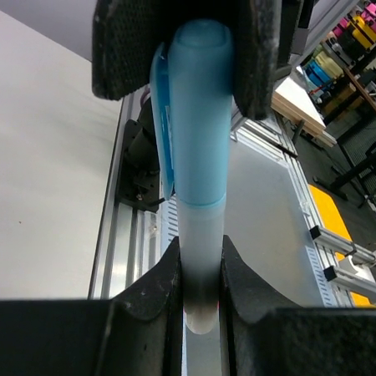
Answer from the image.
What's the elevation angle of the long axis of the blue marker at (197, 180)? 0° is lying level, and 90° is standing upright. 52 degrees.
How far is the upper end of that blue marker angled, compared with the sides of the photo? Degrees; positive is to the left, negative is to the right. 3
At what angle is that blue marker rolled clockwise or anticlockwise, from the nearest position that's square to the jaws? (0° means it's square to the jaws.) 1 degree anticlockwise.
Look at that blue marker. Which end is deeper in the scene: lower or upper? Lower.
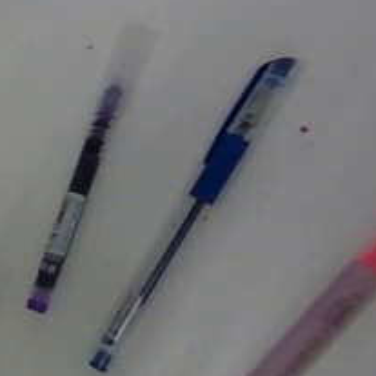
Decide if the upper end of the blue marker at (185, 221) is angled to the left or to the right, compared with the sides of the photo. Right.
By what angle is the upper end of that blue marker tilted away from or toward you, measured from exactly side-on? 5 degrees away.
